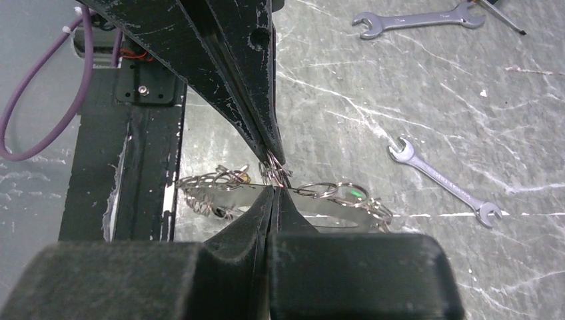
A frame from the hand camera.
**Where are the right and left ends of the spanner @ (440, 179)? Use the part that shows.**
(498, 221) and (391, 143)

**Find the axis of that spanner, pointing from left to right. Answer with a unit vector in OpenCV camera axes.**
x=0.80, y=0.59, z=-0.09

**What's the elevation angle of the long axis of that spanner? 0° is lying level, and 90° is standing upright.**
0 degrees

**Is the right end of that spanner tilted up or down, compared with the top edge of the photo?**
down

